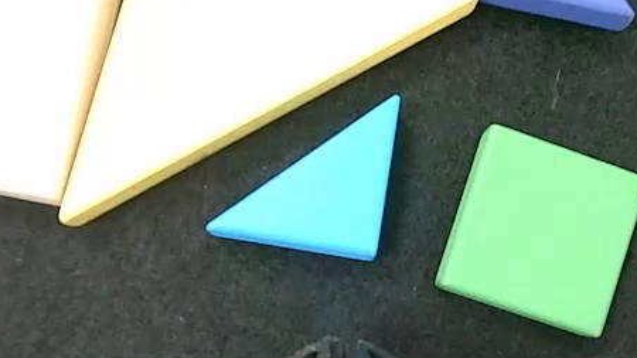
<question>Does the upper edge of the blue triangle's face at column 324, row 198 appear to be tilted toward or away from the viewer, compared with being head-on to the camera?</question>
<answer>Away.</answer>
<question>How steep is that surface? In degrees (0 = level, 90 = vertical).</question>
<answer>3°.</answer>
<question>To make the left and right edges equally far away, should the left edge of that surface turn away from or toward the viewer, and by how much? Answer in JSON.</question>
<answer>{"turn": "toward", "degrees": 2}</answer>
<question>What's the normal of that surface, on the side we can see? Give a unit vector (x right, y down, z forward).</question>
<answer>x=-0.04, y=-0.25, z=-0.97</answer>
